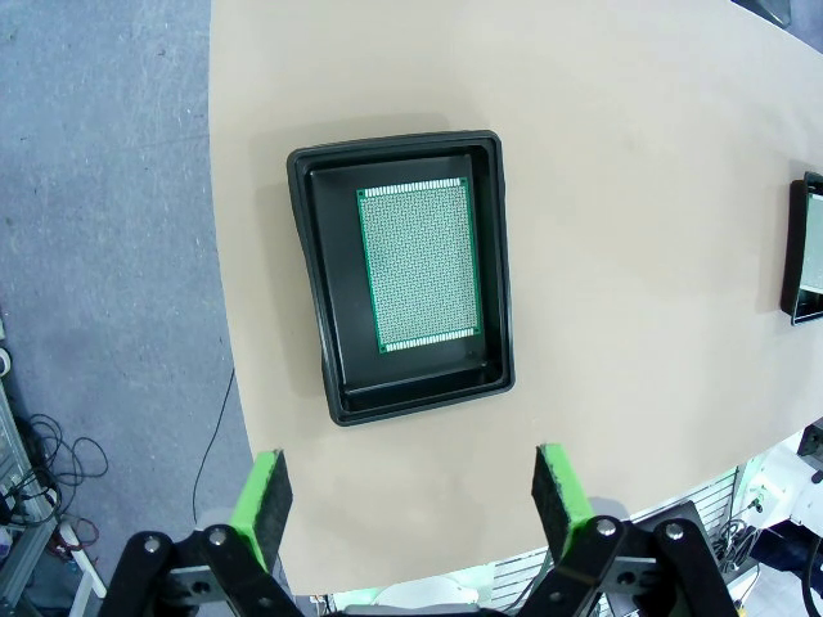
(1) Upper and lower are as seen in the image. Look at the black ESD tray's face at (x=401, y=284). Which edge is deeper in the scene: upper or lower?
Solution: the lower edge
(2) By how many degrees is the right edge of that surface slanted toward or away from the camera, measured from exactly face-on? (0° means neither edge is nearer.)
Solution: away from the camera by 13 deg
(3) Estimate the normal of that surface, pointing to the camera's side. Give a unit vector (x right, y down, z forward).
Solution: (0.23, 0.25, -0.94)
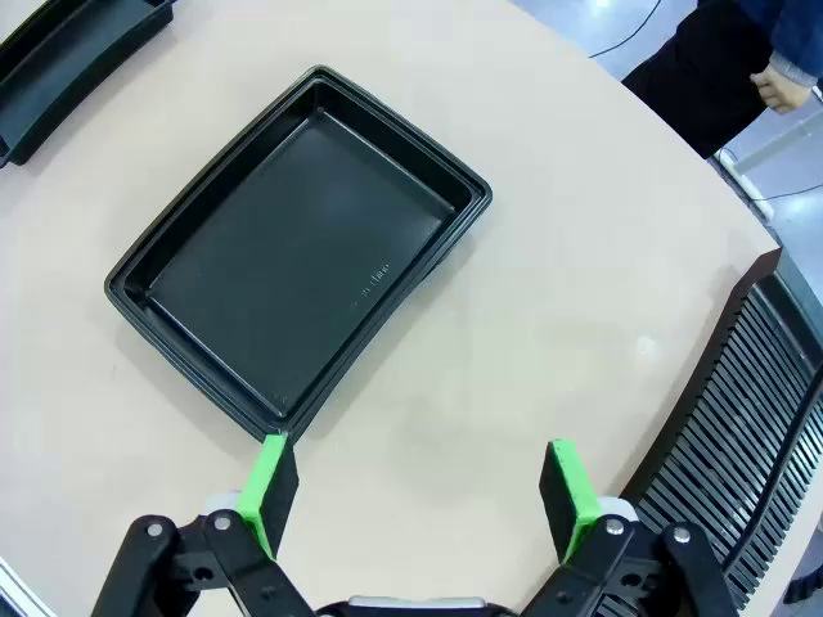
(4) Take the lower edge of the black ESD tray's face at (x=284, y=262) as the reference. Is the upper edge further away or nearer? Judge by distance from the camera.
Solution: further away
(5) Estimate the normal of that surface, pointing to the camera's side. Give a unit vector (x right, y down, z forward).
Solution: (0.15, -0.17, -0.97)
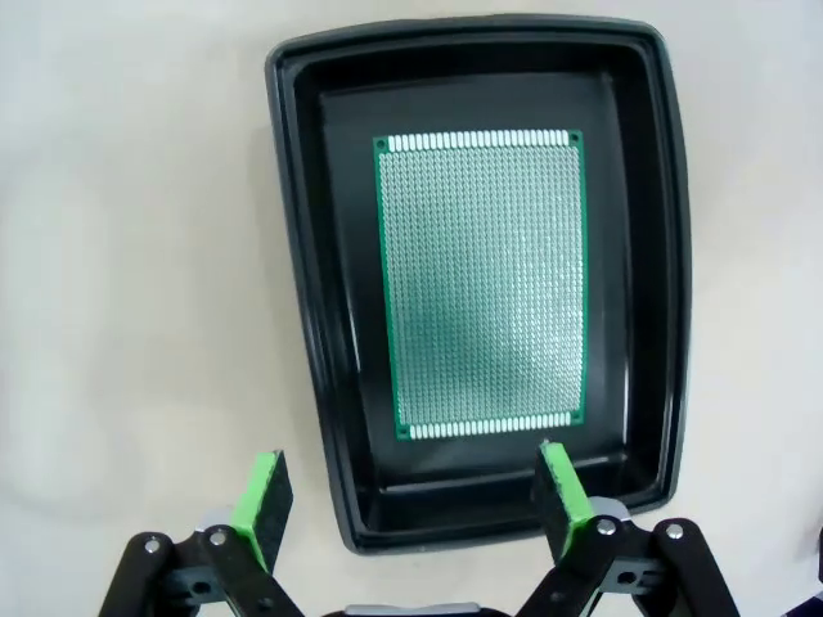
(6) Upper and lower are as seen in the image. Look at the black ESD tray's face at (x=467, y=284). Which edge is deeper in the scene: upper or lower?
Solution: the lower edge
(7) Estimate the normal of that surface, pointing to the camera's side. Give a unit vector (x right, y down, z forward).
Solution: (0.01, 0.21, -0.98)
